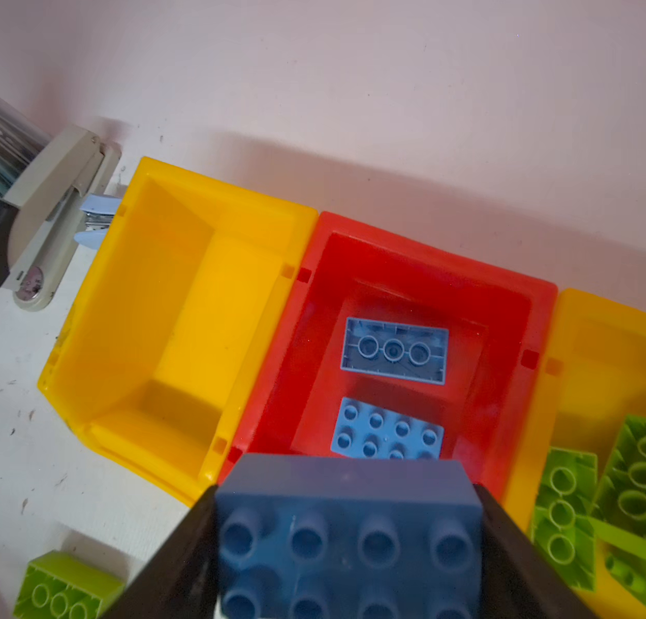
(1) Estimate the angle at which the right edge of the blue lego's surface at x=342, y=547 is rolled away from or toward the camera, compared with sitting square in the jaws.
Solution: 3 degrees toward
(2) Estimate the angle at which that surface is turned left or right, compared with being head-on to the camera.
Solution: 2 degrees left
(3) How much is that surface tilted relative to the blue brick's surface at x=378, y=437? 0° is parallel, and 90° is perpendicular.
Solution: 14 degrees
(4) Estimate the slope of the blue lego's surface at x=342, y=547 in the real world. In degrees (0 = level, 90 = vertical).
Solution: 14 degrees
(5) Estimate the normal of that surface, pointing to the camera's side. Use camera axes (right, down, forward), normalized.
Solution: (-0.09, 0.00, -1.00)
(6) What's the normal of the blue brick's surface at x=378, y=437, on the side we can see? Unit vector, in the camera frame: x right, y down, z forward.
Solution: (-0.24, -0.18, -0.95)
